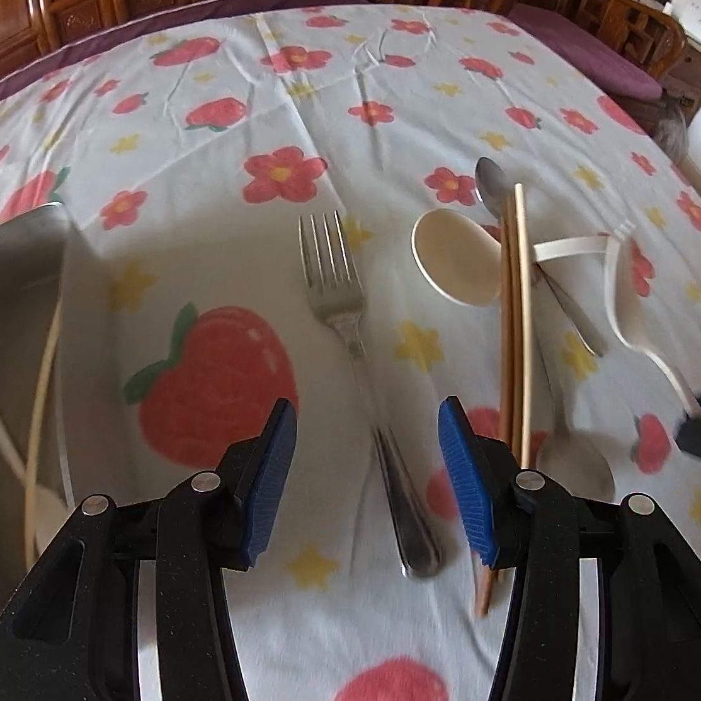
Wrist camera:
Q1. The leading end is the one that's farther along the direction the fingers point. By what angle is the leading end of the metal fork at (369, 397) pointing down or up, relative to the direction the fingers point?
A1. up by 48 deg

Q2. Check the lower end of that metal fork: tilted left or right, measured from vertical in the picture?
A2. right

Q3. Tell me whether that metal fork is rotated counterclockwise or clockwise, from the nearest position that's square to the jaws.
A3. counterclockwise

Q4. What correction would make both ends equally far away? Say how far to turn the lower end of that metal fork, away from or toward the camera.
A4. turn it away from the camera by 17 deg

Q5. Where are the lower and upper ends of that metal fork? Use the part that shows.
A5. (430, 575) and (311, 214)

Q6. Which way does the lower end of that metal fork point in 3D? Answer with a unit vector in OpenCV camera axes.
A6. (0.28, 0.89, -0.36)

